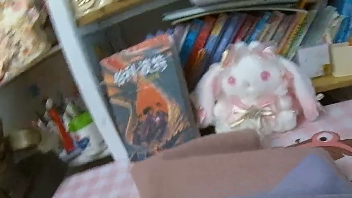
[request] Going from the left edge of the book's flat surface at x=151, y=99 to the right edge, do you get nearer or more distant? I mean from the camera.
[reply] Nearer.
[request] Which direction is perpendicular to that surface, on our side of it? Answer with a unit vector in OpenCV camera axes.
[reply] (-0.38, 0.14, -0.91)
